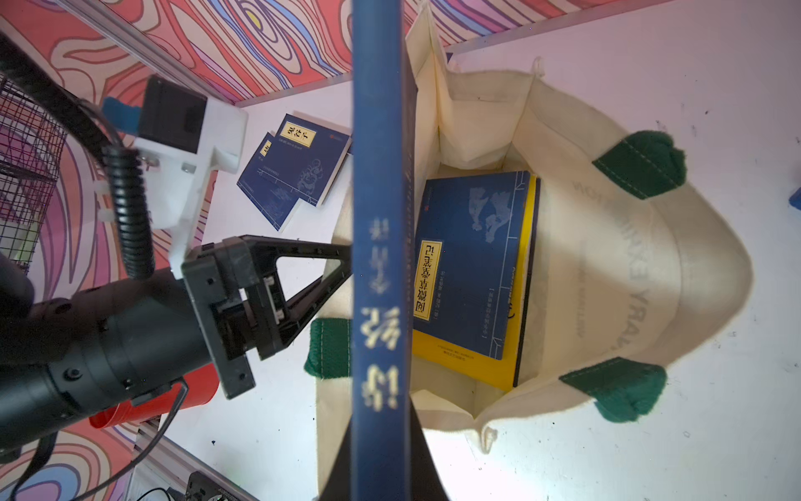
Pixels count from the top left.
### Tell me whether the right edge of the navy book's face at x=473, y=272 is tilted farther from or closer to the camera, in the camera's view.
closer to the camera

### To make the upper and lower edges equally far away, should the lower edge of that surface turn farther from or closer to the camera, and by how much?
turn it 5 degrees farther from the camera

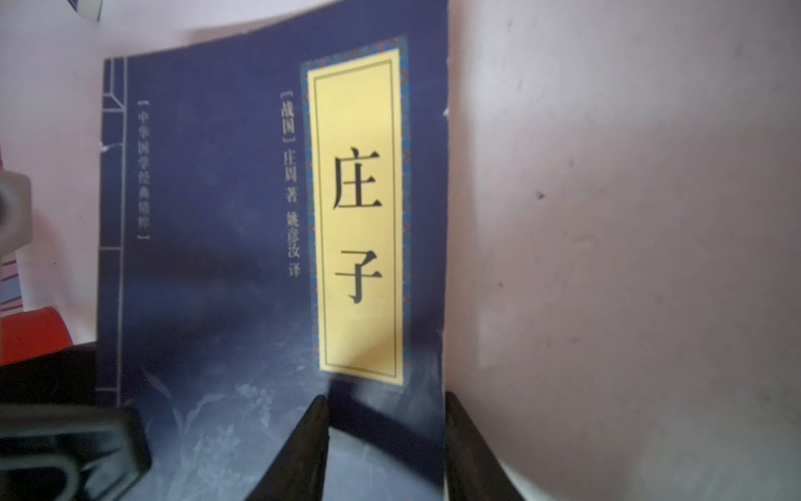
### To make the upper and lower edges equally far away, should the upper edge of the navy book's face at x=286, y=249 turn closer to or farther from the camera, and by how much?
turn it 6 degrees farther from the camera

